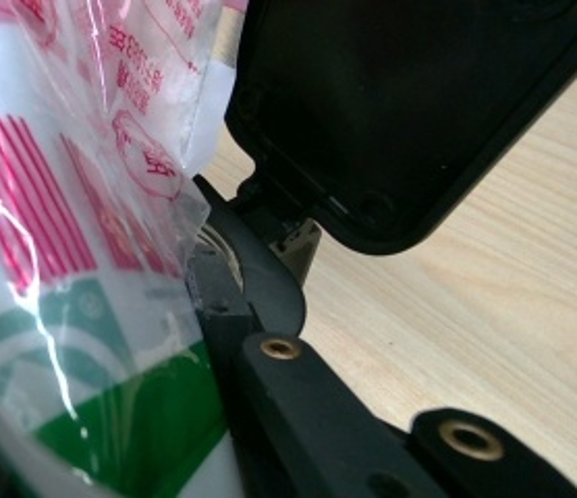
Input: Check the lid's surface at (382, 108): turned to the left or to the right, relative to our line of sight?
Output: to the left
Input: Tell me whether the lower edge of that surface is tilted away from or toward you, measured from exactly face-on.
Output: away from me
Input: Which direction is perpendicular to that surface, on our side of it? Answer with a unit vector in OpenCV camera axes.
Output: x=-0.71, y=0.30, z=-0.64
